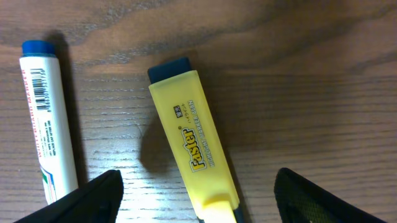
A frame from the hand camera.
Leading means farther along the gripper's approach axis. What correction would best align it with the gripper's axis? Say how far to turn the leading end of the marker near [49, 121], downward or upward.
turn it 71 degrees down
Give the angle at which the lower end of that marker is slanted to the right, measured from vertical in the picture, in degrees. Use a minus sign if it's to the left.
10
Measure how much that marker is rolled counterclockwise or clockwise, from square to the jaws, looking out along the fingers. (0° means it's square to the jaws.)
7 degrees CCW
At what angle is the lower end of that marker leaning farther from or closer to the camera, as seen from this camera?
3 degrees farther
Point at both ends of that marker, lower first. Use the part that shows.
[63, 199] and [35, 40]
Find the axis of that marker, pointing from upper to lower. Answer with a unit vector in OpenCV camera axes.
x=0.11, y=0.99, z=0.10
